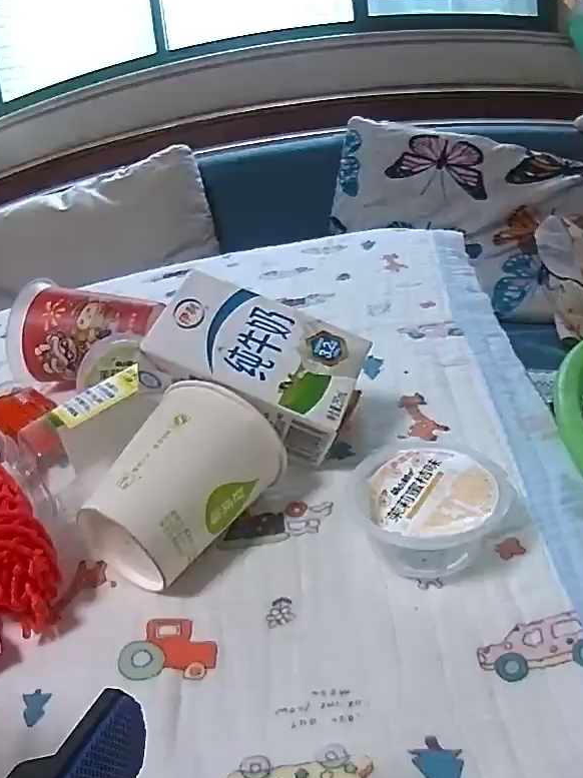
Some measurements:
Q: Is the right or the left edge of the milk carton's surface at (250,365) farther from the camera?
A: Right.
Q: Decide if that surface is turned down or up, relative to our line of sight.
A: Up.
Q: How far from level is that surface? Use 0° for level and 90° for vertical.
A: 33 degrees.
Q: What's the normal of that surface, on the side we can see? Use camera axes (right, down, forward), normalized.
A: [0.22, -0.57, -0.79]
